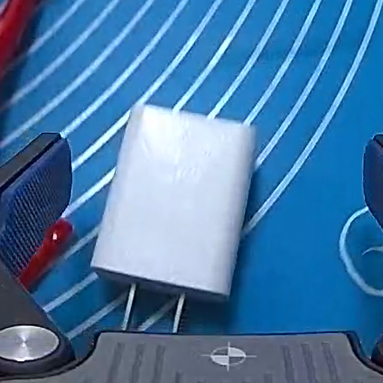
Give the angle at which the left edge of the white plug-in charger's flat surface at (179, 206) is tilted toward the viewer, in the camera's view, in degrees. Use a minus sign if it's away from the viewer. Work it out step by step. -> Normal (right, down, forward): (-0.03, -0.28, -0.96)
Result: -3
